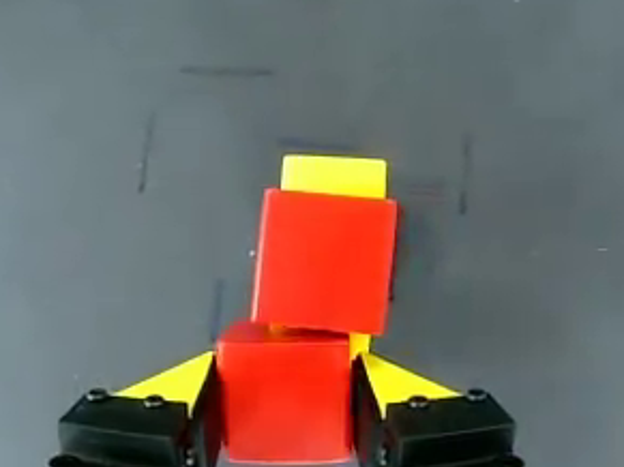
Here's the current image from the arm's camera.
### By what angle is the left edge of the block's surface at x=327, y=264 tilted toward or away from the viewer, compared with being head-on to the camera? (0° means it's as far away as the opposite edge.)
Away by 1 deg.

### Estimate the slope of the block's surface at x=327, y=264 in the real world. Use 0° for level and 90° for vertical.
1 deg.

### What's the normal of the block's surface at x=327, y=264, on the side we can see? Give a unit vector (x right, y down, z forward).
[-0.06, -0.02, -1.00]

